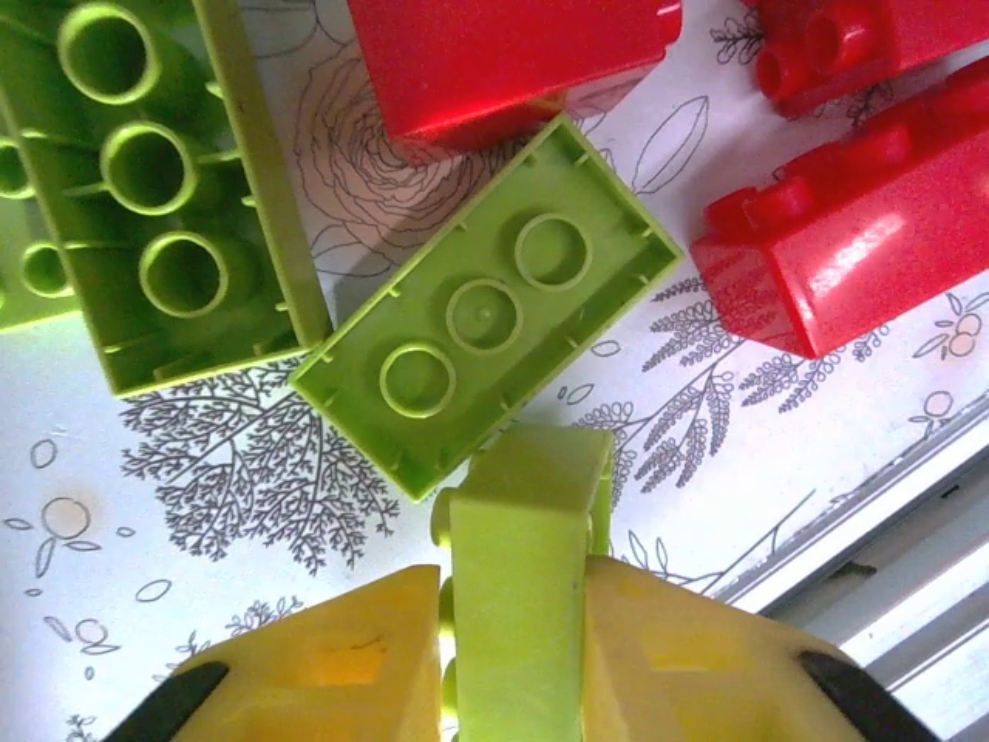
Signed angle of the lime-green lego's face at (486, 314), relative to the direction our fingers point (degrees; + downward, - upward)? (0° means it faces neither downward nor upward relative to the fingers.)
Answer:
-17
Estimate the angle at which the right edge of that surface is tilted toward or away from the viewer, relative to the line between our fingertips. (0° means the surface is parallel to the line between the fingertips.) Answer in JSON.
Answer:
{"direction": "away", "degrees": 3}
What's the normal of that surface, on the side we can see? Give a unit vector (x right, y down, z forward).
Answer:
x=0.03, y=0.15, z=-0.99
